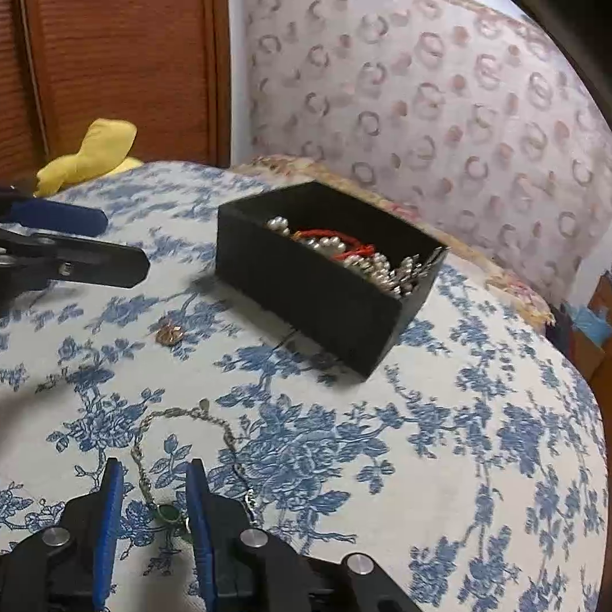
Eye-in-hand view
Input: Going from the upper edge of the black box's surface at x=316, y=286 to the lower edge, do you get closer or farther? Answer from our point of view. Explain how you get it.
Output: Normal (right, down, forward): [-0.55, 0.40, -0.73]
Result: Farther.
